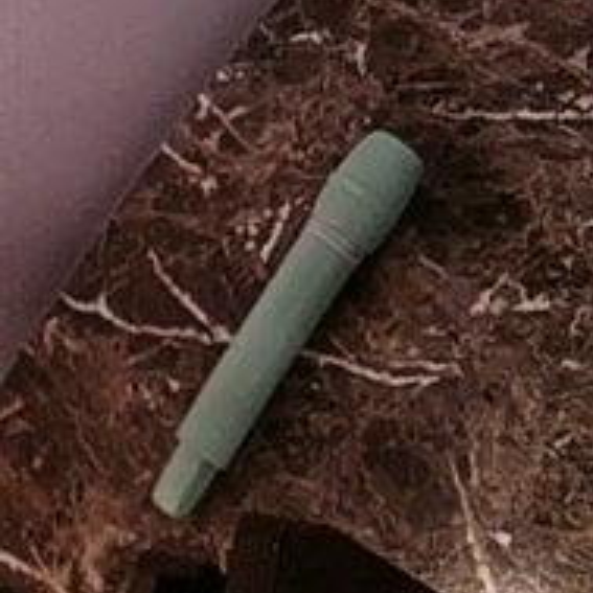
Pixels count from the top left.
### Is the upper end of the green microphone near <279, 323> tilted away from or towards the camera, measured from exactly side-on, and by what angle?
5° away

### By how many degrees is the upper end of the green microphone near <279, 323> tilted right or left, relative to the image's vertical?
33° right

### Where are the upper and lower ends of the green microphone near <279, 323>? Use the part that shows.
<403, 141> and <165, 513>

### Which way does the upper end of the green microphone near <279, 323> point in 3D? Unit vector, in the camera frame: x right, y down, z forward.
x=0.57, y=-0.81, z=0.11

